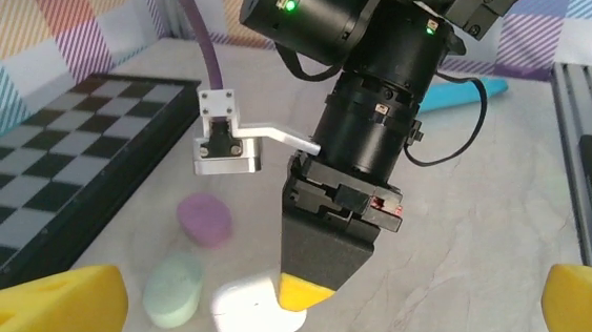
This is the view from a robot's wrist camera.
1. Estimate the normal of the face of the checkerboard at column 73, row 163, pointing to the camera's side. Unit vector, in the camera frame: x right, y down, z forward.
(-0.08, -0.76, -0.64)
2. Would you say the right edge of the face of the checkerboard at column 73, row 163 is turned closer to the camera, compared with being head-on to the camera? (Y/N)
Y
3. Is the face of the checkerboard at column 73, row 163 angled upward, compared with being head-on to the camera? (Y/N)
Y
